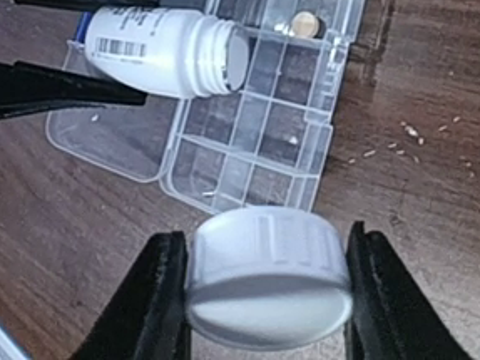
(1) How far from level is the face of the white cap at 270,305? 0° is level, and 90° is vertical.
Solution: 55°
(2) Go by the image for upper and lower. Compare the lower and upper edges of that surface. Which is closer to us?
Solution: upper
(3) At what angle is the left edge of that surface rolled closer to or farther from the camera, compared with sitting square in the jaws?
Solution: closer by 2°
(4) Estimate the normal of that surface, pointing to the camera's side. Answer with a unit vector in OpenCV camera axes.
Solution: (0.00, 0.68, -0.74)
